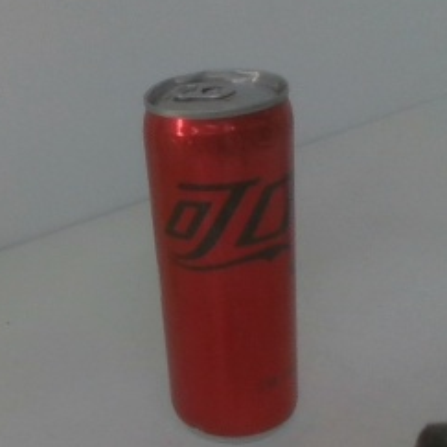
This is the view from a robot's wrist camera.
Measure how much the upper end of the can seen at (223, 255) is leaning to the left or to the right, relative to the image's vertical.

to the left by 4°

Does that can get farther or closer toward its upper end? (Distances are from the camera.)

closer

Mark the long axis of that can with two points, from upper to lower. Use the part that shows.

(210, 71) and (236, 437)

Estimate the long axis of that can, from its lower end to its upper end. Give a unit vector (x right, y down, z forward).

(-0.06, -0.89, -0.45)

